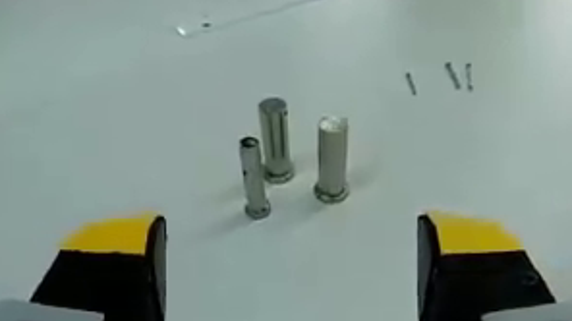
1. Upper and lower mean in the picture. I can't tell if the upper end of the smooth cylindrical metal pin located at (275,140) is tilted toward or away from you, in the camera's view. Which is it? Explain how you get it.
Ends: upper (271,97); lower (279,183)
Axis, lower to upper (right, down, forward): [-0.05, -0.76, -0.65]
Result: Toward me
